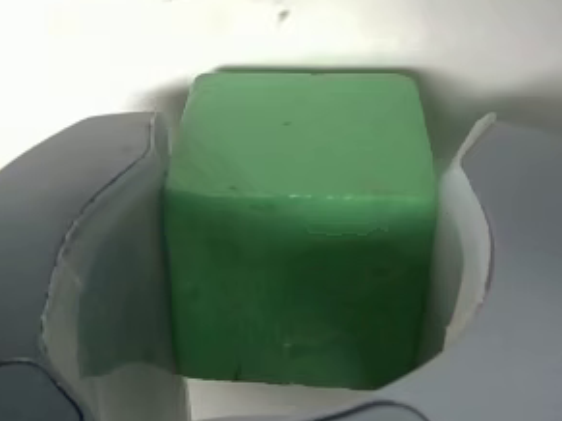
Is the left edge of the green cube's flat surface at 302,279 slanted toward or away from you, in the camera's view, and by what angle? 0°
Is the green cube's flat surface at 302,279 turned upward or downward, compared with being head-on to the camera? down
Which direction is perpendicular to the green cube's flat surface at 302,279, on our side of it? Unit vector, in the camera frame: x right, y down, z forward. x=-0.03, y=0.44, z=-0.90
